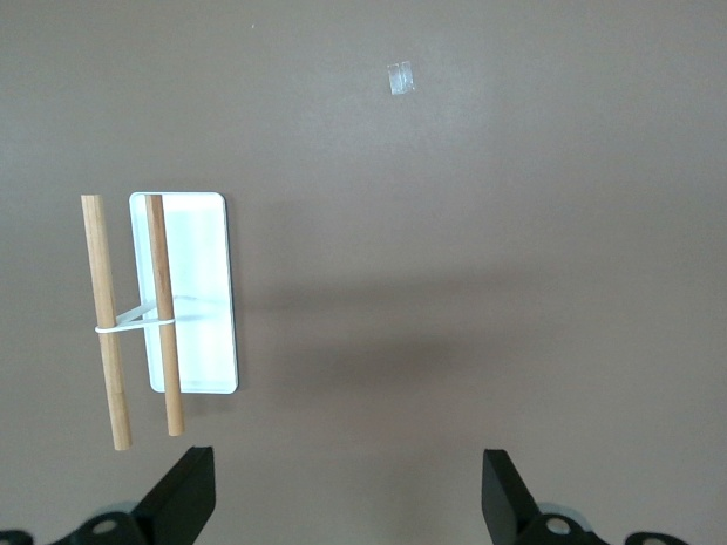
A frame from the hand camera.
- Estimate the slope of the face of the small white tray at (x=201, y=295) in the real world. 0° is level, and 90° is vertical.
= 3 degrees
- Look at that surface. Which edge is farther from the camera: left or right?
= the left edge
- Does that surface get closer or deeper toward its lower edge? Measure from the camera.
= deeper
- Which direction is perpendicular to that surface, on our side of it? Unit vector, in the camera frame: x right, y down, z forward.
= (-0.11, 0.18, -0.98)
